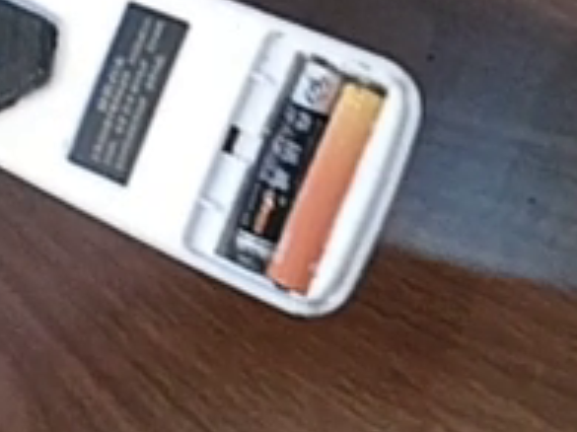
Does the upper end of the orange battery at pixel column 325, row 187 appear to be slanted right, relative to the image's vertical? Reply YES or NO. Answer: YES
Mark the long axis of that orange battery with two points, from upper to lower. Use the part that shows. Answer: column 367, row 87 and column 284, row 288
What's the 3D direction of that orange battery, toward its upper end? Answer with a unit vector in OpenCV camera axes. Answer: [0.39, -0.92, -0.01]
